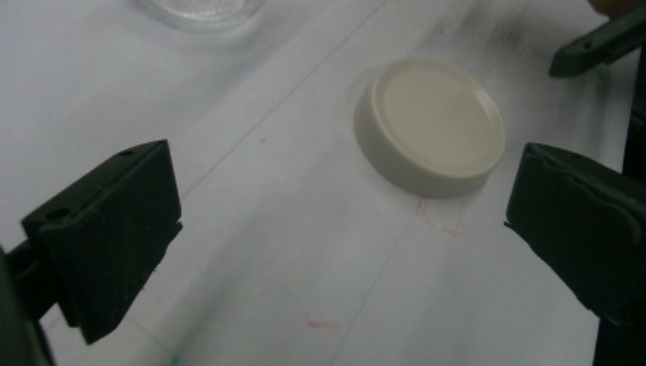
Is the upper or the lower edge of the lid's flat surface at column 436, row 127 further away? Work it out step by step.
Normal (right, down, forward): x=0.25, y=-0.42, z=-0.87
Result: Upper

